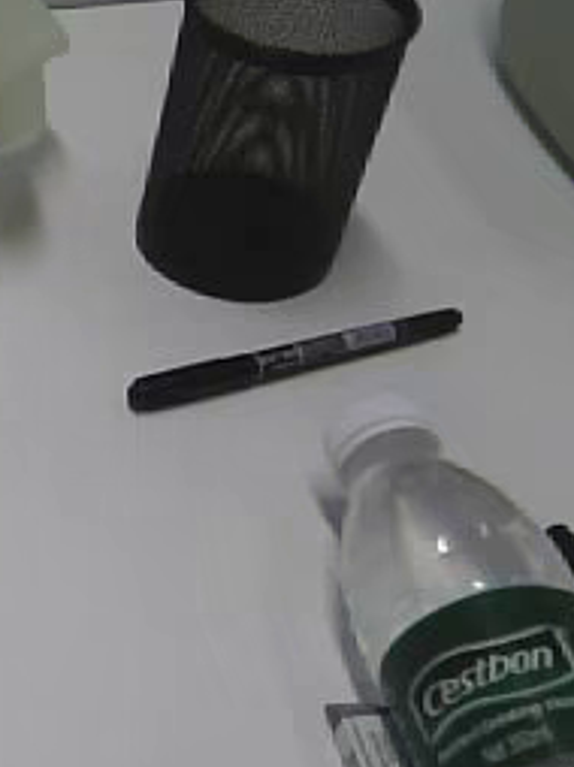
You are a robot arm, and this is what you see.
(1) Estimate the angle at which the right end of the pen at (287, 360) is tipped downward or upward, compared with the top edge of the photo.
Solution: 13 degrees up
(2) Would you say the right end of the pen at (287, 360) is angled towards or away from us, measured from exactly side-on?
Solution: away
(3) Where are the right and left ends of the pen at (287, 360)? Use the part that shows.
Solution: (461, 318) and (127, 398)
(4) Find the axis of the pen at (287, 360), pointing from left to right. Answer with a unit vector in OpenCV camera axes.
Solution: x=0.82, y=-0.19, z=0.54
